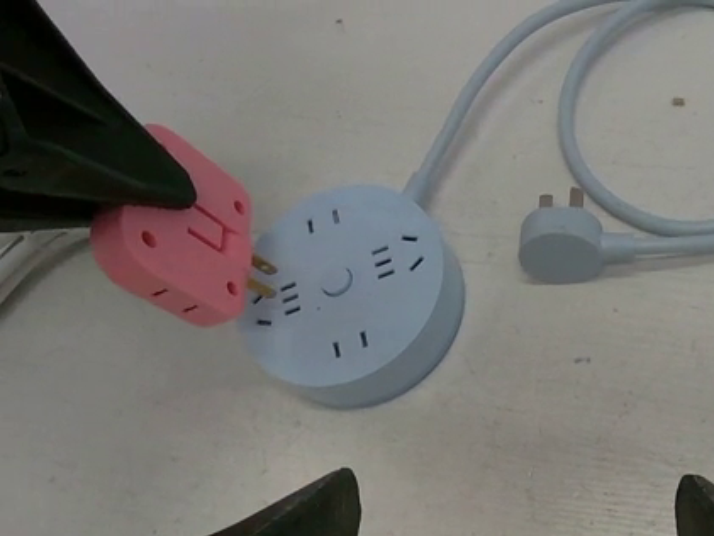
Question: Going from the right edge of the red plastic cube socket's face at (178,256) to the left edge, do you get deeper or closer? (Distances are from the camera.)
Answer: Closer

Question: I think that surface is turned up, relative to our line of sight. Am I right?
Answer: Yes

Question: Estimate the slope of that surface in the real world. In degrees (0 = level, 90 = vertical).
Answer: 77 degrees

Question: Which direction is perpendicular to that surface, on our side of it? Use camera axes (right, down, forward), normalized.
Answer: [0.80, -0.32, -0.51]

